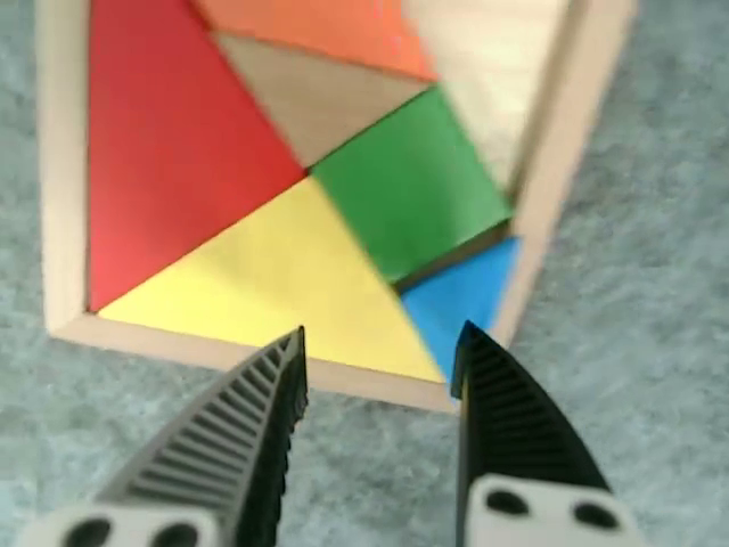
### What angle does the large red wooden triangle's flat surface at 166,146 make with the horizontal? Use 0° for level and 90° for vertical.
1°

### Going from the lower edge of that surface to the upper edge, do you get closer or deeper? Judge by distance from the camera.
closer

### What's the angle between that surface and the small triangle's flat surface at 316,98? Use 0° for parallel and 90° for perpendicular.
5°

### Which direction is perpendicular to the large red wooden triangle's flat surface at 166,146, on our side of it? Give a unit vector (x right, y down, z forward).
(0.04, 0.53, -0.84)

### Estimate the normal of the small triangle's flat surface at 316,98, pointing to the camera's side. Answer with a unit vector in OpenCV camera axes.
(0.06, 0.47, -0.88)

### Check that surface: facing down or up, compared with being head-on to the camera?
down

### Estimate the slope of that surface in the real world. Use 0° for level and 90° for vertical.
5°

